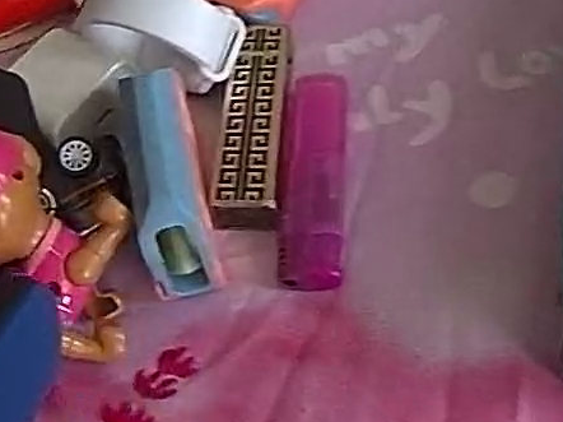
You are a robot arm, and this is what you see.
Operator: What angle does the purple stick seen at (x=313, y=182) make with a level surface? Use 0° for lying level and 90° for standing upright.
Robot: 2 deg
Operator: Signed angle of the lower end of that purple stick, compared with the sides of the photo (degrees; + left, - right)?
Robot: 2
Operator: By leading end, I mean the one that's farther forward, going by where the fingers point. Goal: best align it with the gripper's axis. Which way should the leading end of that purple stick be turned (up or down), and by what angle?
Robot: turn it down by 30 deg
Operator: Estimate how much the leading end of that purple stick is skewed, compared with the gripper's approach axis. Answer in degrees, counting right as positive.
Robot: -1
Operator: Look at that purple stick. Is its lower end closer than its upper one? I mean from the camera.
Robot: yes
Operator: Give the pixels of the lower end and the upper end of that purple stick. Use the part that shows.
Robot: (x=310, y=291) and (x=316, y=72)
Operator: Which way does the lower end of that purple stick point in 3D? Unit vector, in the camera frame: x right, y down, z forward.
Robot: [-0.05, 0.82, -0.57]
